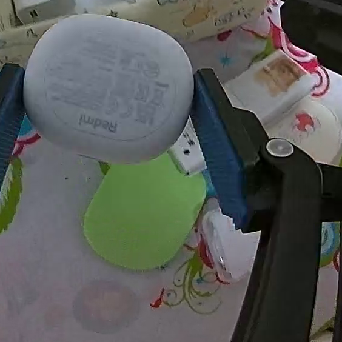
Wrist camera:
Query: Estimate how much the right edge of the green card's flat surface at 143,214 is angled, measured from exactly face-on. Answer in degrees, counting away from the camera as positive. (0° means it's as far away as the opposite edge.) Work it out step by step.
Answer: Normal (right, down, forward): (0.16, -0.03, -0.99)
Result: 5
